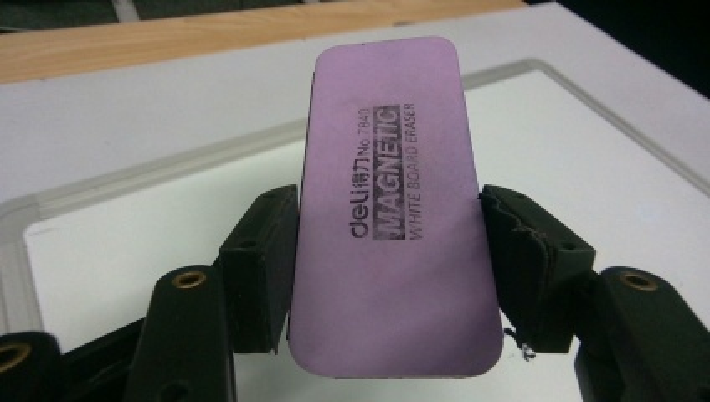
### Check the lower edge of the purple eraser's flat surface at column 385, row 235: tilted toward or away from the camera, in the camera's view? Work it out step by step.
Normal (right, down, forward): (-0.14, -0.38, -0.91)
Result: Toward.

